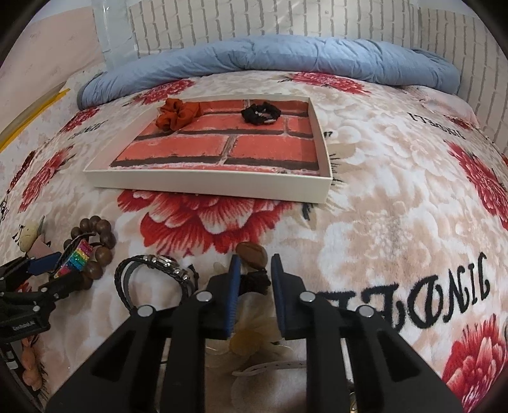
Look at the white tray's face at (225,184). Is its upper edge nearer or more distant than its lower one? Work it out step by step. Normal (right, down, forward): [-0.15, 0.78, -0.61]
Result: Nearer
